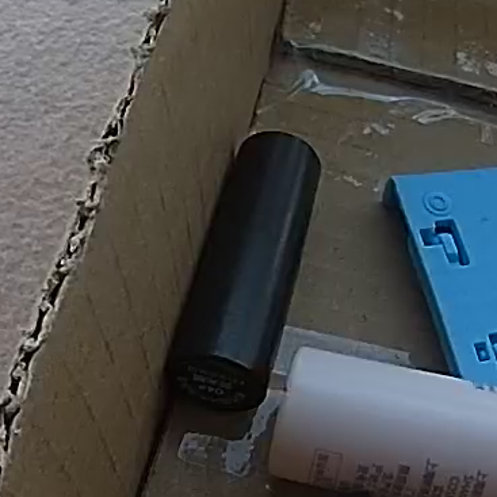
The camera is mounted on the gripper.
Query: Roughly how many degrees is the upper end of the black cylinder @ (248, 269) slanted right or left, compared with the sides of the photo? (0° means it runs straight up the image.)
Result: Right by 15°.
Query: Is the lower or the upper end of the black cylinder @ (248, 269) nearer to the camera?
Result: Lower.
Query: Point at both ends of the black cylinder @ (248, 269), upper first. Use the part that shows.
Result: (284, 132) and (210, 405)
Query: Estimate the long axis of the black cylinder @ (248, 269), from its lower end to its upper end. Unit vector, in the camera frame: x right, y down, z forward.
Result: (0.21, -0.78, 0.59)
